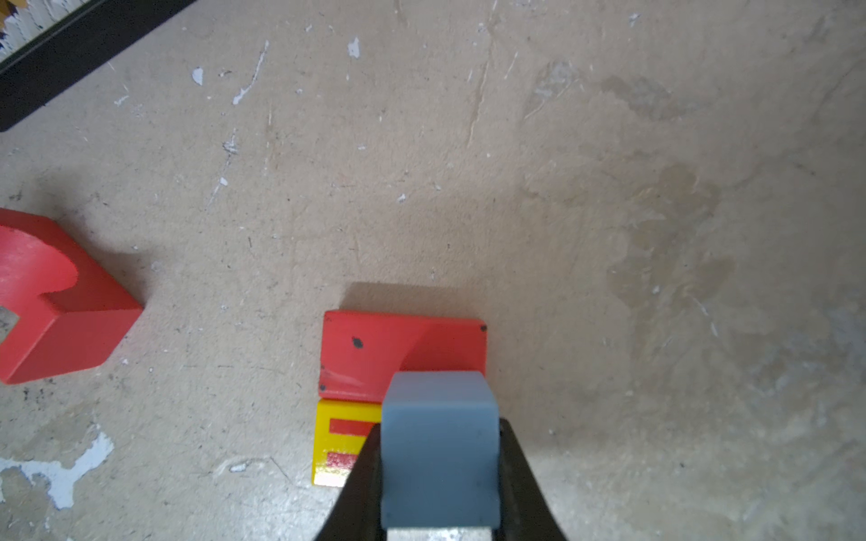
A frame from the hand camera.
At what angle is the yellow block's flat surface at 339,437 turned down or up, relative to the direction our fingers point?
29° up.

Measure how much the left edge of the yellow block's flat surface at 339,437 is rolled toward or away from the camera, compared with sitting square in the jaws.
4° away.

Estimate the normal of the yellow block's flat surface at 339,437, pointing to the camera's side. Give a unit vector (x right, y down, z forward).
(-0.06, -0.03, -1.00)

